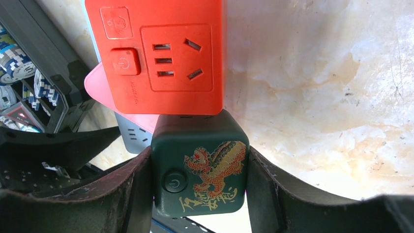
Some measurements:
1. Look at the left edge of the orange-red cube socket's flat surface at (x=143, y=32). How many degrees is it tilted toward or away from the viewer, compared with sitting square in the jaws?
away from the viewer by 3°
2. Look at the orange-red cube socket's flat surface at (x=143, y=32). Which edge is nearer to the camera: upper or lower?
the upper edge
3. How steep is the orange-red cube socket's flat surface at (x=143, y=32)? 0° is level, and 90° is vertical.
26°
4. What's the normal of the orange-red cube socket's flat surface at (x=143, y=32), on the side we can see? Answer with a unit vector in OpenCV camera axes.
[-0.05, 0.52, -0.85]
